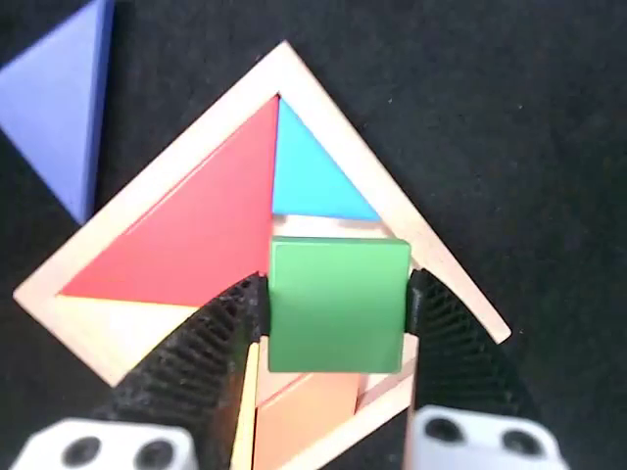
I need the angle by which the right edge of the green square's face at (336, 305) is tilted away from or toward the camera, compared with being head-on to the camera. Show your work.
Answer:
Normal (right, down, forward): x=0.02, y=0.25, z=-0.97
Result: 4 deg away
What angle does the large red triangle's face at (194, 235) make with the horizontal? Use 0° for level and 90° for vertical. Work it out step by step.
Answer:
Normal (right, down, forward): x=0.03, y=0.31, z=-0.95
Up: x=0.01, y=0.31, z=-0.95
Result: 1 deg
